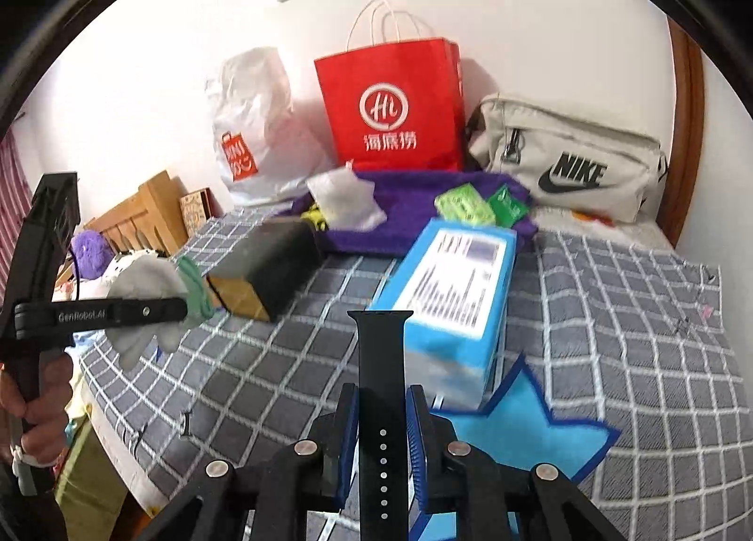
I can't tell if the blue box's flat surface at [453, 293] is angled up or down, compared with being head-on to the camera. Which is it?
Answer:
up
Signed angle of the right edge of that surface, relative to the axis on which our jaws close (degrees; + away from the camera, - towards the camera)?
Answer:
-9
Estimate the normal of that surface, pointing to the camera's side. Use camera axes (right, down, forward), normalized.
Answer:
(-0.17, -0.77, -0.62)
